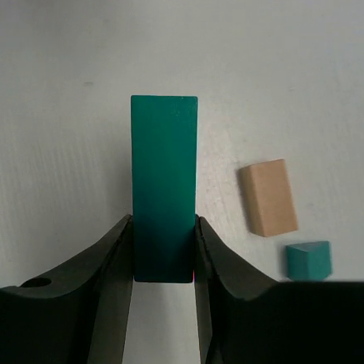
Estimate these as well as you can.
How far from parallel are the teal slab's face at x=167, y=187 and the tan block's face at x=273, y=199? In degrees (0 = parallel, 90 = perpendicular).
11°.
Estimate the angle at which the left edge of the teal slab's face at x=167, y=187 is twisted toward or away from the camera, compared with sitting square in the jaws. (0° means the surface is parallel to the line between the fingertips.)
Toward by 4°.
